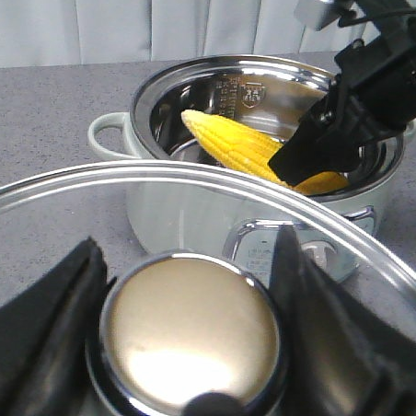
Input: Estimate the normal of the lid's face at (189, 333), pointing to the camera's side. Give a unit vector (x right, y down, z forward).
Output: [0.09, -0.71, -0.69]
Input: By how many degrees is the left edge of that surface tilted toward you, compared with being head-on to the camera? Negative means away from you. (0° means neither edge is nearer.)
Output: 4
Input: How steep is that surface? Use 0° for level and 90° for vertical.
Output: 1°
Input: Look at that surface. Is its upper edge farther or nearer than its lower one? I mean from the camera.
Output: farther
